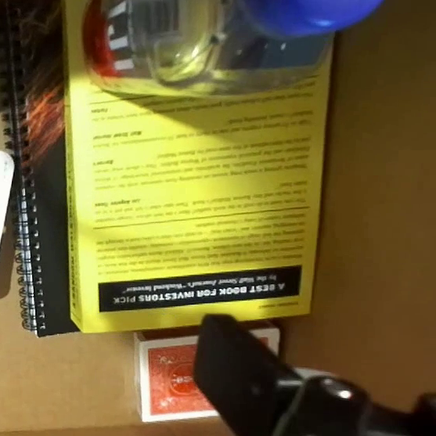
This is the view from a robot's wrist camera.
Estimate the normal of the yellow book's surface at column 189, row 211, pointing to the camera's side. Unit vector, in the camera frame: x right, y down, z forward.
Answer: x=0.36, y=0.22, z=-0.91
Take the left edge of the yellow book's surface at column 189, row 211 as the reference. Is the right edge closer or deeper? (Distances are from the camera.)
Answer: Deeper
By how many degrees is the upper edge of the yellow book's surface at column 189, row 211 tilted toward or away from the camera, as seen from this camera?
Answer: 13° toward
